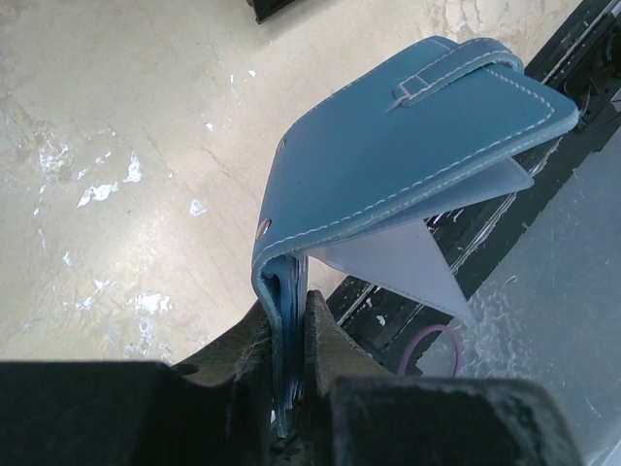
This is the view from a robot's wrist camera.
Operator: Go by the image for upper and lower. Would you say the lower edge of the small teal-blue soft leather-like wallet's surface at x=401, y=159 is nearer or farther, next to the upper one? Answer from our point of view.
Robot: nearer
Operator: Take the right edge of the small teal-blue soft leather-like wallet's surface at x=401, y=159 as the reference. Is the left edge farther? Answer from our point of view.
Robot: yep
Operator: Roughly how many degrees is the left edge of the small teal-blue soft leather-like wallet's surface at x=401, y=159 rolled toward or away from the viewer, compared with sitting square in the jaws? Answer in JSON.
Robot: {"direction": "away", "degrees": 30}
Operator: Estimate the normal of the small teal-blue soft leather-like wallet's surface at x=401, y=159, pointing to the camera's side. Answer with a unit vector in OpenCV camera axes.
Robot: x=-0.49, y=-0.64, z=-0.59
